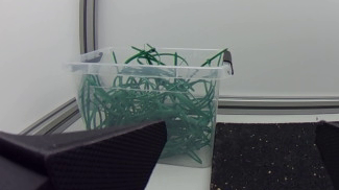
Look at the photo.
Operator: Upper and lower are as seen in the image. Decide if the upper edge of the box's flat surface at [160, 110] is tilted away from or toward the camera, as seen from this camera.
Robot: Toward
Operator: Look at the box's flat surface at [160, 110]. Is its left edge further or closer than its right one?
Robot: Further
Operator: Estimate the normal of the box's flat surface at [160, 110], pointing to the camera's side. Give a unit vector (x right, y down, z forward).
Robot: (-0.24, 0.41, -0.88)
